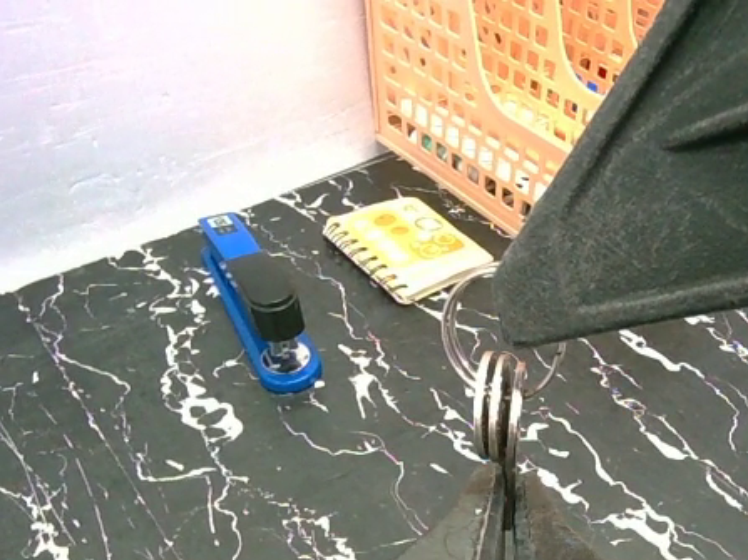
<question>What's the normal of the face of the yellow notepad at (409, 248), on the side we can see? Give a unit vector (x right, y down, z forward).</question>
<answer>[-0.02, -0.79, -0.62]</answer>
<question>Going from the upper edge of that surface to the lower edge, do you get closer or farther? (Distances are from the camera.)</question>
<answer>Closer</answer>
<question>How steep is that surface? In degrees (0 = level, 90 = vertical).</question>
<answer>2 deg</answer>
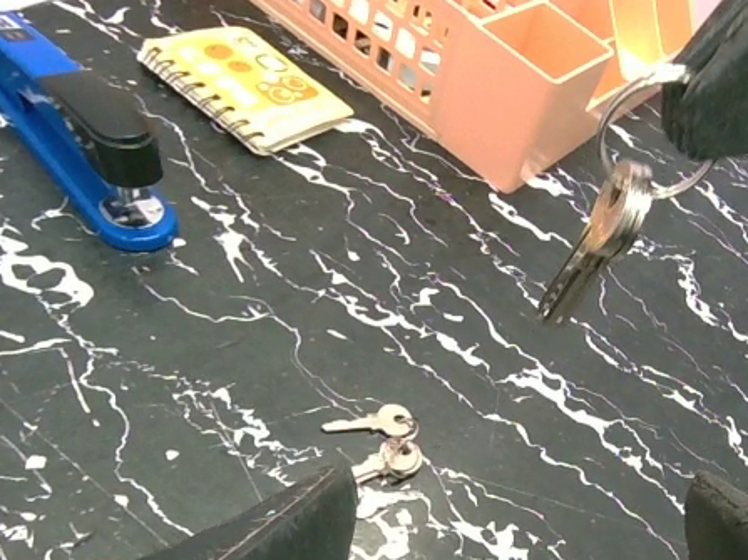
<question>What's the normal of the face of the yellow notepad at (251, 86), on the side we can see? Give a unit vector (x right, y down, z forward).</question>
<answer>[0.21, -0.68, -0.71]</answer>
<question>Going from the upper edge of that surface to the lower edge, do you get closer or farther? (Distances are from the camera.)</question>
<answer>Closer</answer>
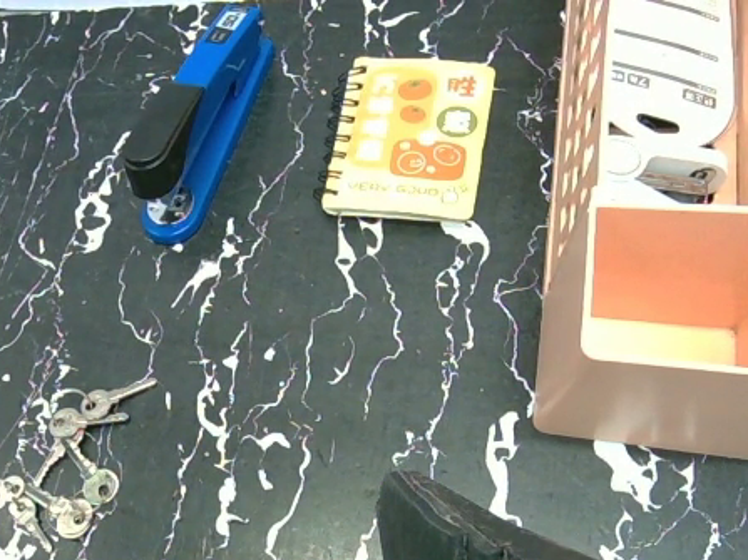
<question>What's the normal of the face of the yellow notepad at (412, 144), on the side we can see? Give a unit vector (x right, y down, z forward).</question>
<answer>[0.00, -0.49, -0.87]</answer>
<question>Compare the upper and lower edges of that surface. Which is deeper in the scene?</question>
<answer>The upper edge</answer>
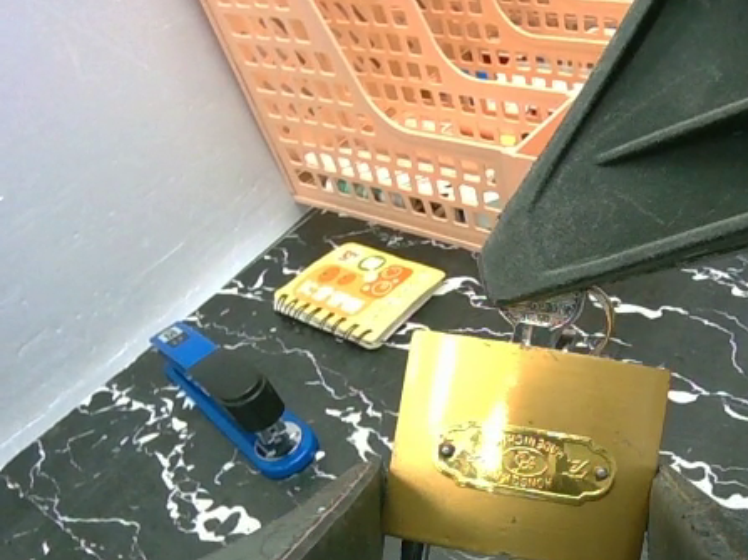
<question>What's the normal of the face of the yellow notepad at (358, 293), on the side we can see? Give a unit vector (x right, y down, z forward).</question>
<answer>[-0.27, -0.78, -0.56]</answer>
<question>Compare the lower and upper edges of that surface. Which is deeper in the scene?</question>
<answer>The upper edge</answer>
